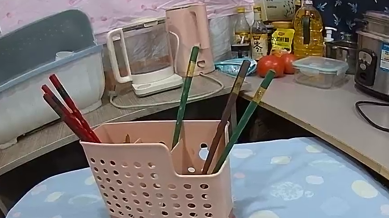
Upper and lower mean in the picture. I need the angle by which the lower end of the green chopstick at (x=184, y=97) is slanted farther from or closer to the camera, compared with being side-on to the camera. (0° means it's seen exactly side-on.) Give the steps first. Ends: lower (x=174, y=149); upper (x=196, y=45)
Axis, upper to lower (right, down, forward): (-0.20, 0.98, 0.03)
Result: 0°
